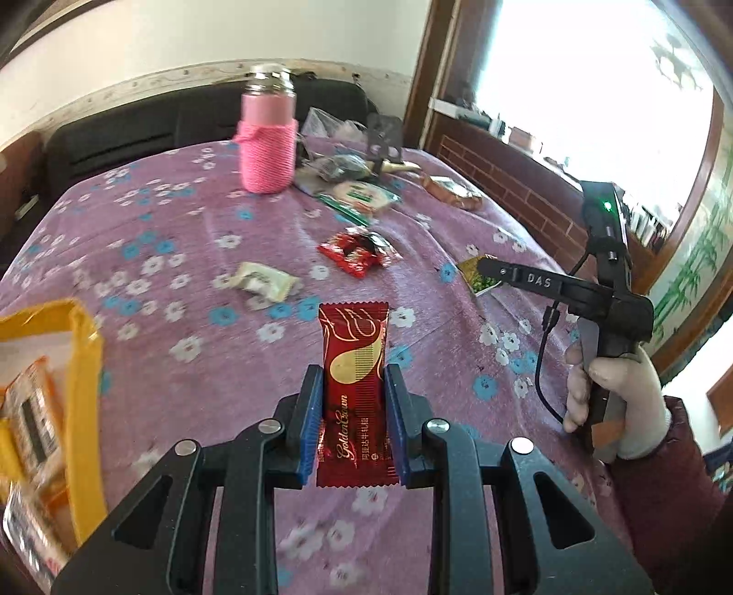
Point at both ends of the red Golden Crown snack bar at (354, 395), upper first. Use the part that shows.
(352, 302) and (356, 487)
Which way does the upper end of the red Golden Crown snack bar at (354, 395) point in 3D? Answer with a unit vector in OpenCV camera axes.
(-0.04, -0.87, 0.48)
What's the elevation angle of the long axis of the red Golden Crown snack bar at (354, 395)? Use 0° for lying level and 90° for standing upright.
14 deg.
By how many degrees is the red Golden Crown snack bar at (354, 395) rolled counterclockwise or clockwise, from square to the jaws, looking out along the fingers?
Counterclockwise by 1 deg.
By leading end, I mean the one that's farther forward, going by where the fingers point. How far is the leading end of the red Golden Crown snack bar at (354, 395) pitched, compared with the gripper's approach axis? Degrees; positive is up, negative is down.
46
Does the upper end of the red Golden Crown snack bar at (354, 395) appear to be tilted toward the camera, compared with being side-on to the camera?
No.
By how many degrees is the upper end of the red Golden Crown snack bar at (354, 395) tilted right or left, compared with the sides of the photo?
Left by 1 deg.
